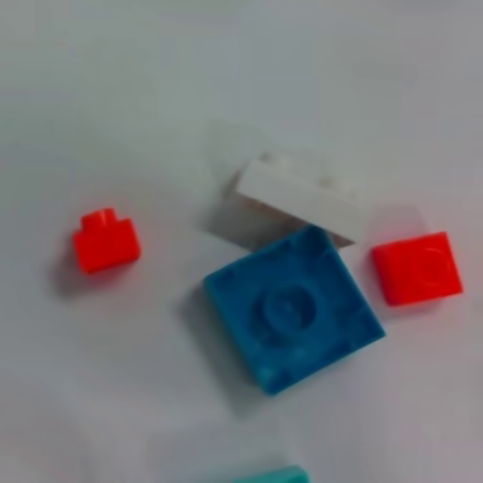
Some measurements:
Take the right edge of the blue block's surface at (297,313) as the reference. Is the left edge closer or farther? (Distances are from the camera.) closer
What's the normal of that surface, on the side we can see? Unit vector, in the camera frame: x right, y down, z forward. x=0.09, y=-0.03, z=-1.00
